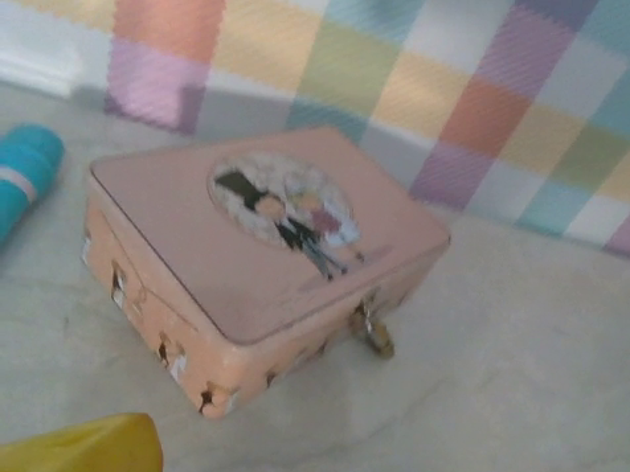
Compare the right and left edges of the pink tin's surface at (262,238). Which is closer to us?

The left edge

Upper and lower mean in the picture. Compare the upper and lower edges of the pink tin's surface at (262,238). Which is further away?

The upper edge

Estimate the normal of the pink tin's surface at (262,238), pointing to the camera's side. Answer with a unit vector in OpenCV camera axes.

[0.32, -0.70, -0.64]

